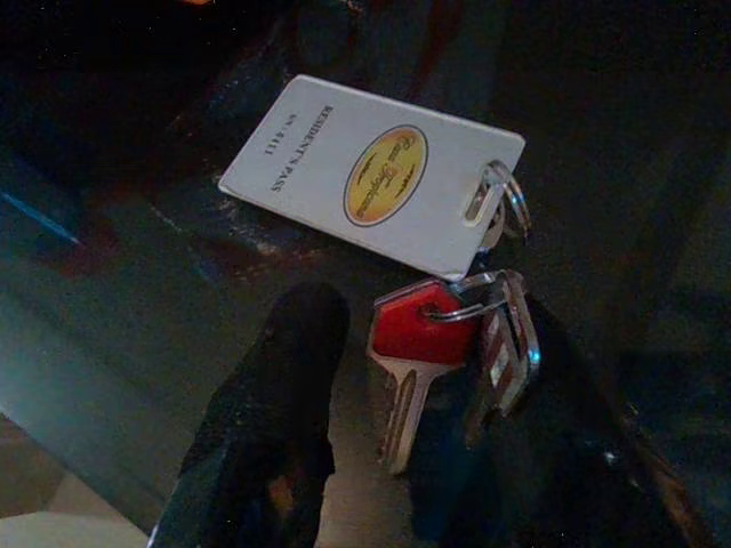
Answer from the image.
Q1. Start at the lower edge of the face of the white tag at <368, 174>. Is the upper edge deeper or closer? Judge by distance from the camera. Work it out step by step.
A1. Normal (right, down, forward): [-0.21, -0.40, -0.89]
Result: deeper

